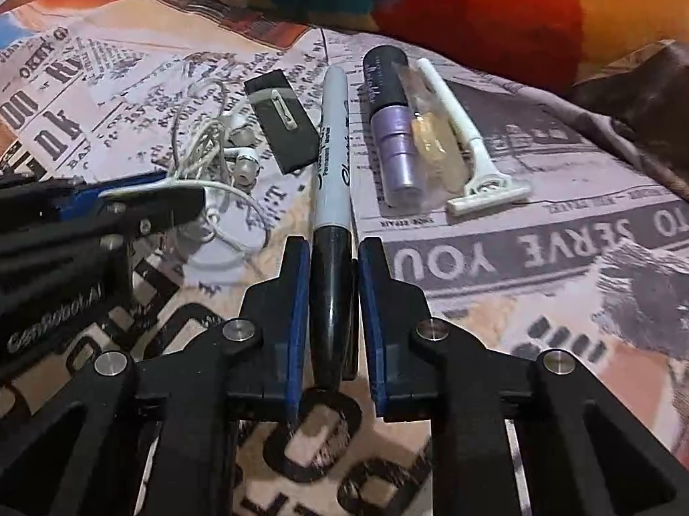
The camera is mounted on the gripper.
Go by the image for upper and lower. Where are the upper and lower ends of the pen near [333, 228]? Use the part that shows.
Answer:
[336, 65] and [329, 389]
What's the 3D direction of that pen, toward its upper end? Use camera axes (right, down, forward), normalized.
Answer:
[-0.01, -0.75, 0.66]
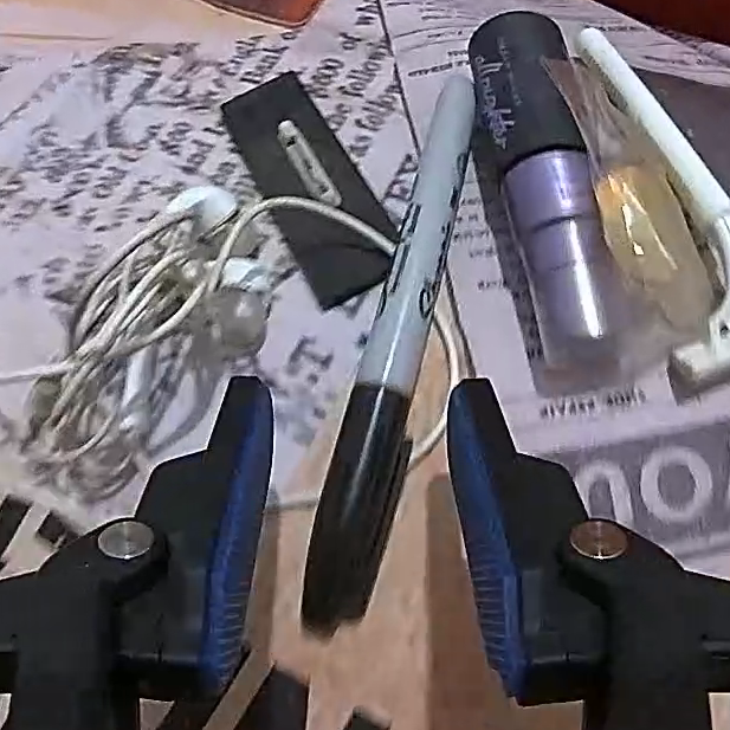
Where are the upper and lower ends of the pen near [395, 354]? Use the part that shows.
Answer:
[462, 73] and [320, 632]
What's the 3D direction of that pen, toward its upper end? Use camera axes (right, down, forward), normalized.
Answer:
[0.25, -0.91, 0.33]
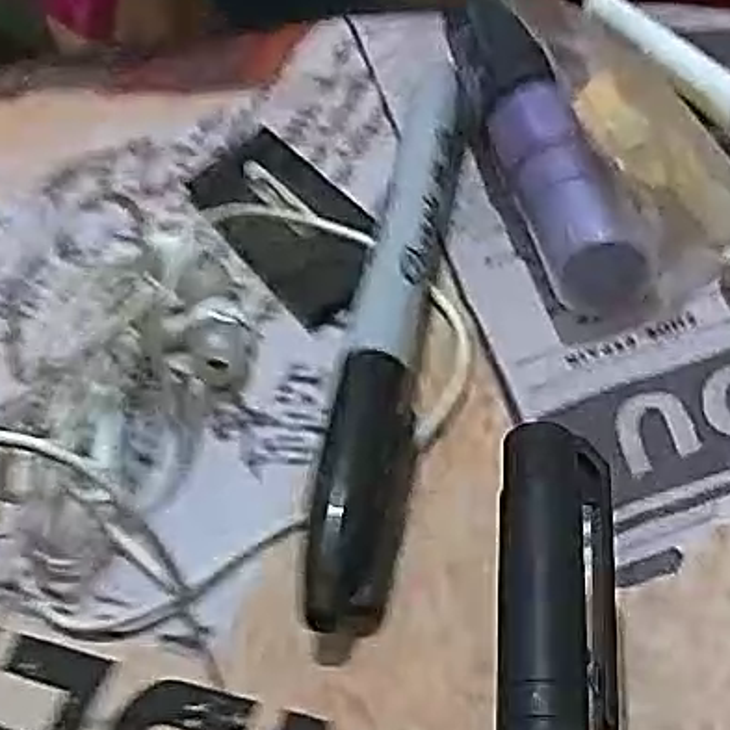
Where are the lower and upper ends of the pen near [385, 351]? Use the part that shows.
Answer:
[333, 635] and [444, 70]
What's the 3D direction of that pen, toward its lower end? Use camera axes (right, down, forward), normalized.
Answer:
[-0.16, 0.77, -0.62]
